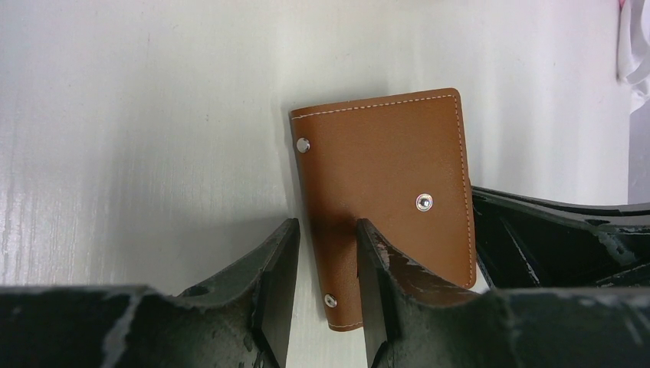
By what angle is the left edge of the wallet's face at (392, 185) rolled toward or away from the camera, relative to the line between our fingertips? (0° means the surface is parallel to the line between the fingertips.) Toward the camera by 15 deg
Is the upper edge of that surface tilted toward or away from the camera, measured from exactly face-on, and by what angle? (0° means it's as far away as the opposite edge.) Toward the camera by 6 deg
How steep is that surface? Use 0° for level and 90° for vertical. 22 deg
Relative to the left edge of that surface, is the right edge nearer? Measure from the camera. No
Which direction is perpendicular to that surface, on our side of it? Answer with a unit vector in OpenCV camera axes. (0.24, 0.09, -0.97)
